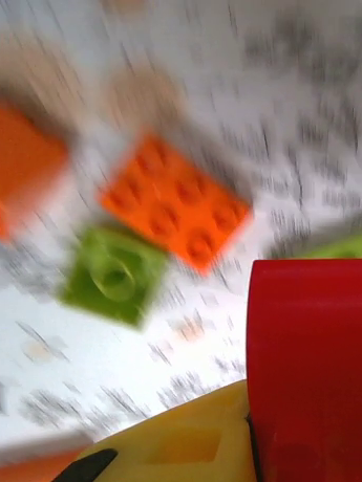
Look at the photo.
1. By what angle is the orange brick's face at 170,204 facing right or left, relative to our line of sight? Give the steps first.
Normal (right, down, forward): (-0.16, 0.22, -0.96)
Result: 11 degrees left
